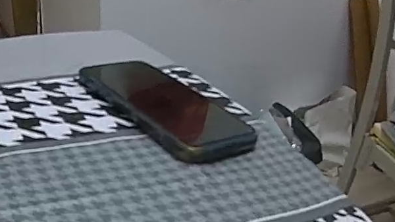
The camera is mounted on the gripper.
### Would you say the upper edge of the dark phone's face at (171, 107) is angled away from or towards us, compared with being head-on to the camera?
away from us

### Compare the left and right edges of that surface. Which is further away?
the right edge

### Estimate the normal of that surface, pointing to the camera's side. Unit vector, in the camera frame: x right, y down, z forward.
(0.16, -0.90, -0.41)

